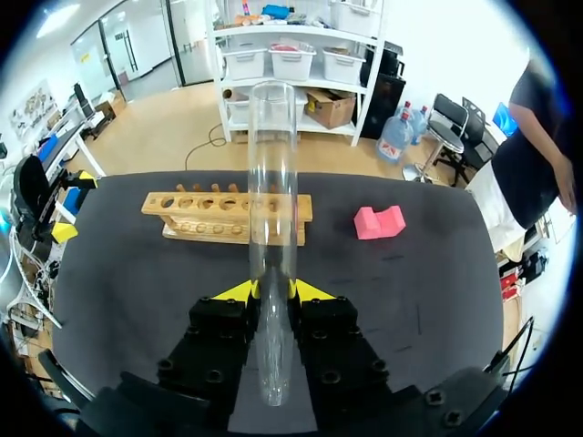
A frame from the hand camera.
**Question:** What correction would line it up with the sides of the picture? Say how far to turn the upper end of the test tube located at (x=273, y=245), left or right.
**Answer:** turn it 1° right

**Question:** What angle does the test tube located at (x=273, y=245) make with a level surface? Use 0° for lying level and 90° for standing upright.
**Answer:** 29°

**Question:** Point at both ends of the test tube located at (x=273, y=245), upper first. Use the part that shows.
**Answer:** (x=273, y=81) and (x=276, y=405)

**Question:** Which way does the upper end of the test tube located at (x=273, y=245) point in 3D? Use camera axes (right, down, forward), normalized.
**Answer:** (-0.01, -1.00, 0.02)

